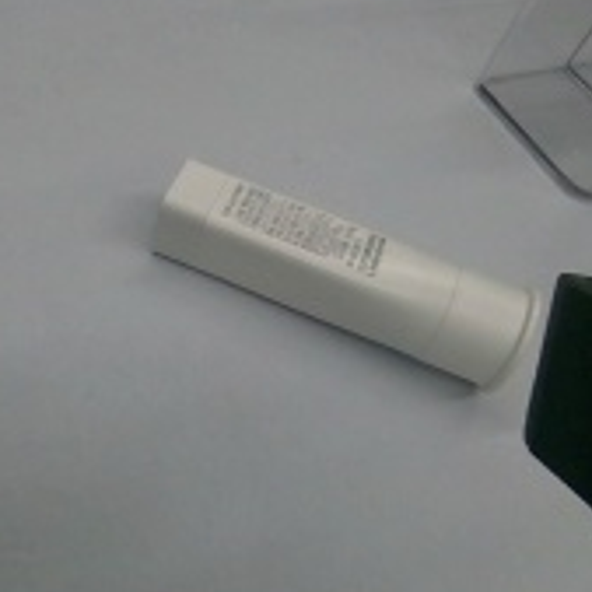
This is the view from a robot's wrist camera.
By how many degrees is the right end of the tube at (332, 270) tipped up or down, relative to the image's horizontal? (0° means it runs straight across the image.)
22° down
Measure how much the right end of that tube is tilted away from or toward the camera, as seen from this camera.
1° toward
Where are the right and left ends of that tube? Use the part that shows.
(523, 346) and (161, 201)
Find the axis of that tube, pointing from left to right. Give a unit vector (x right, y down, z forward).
x=0.92, y=0.39, z=-0.05
